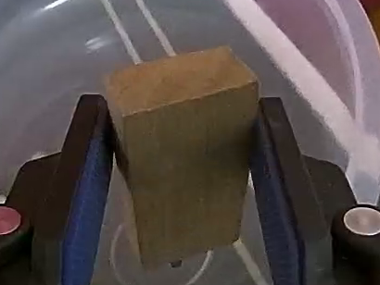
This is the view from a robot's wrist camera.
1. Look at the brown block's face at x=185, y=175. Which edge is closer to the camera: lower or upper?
upper
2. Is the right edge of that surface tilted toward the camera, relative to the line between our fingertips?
no
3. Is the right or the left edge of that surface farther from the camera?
right
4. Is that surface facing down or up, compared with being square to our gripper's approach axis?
down
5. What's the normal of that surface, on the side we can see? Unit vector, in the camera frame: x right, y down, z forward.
(0.25, 0.67, -0.70)
